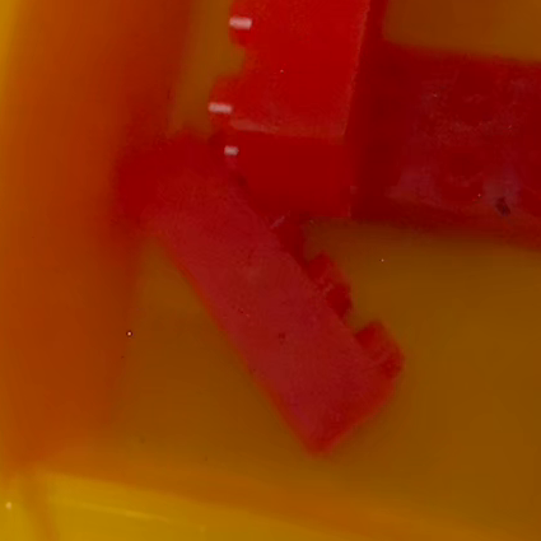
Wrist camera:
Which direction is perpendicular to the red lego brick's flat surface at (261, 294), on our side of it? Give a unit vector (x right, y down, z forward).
[-0.10, -0.21, -0.97]
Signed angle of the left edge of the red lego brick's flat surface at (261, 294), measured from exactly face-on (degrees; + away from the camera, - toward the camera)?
6
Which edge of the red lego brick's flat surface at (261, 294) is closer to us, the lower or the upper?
lower
